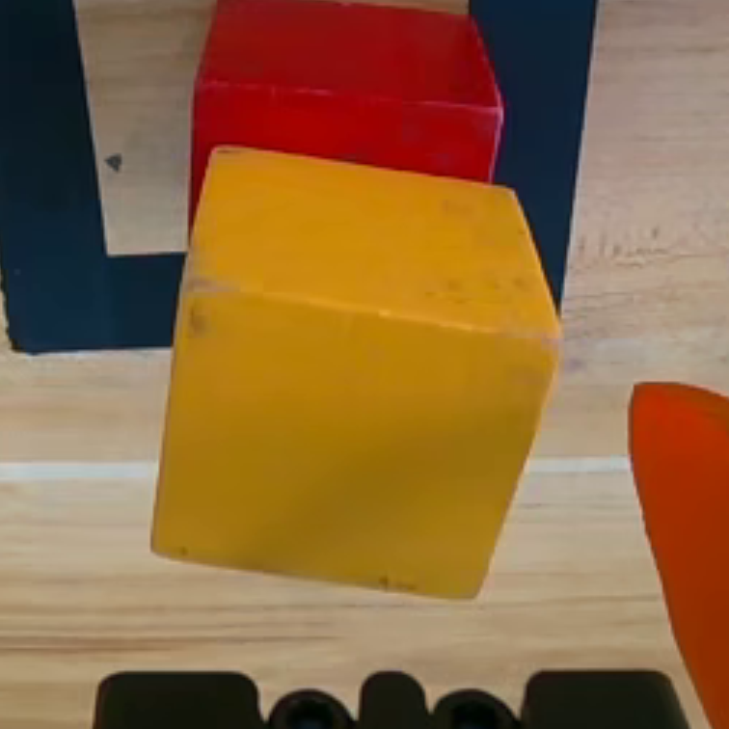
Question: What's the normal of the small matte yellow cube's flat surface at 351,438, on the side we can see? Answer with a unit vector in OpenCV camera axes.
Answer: [0.01, 0.54, -0.84]

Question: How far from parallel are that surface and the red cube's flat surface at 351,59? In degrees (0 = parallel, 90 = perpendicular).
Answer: 88 degrees

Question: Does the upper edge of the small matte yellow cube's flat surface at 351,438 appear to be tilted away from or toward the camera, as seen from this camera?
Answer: toward

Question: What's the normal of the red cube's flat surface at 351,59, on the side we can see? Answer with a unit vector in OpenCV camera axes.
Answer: [0.13, -0.81, -0.57]

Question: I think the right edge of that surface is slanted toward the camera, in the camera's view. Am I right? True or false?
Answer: false

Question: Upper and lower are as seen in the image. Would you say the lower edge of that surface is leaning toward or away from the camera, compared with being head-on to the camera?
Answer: toward

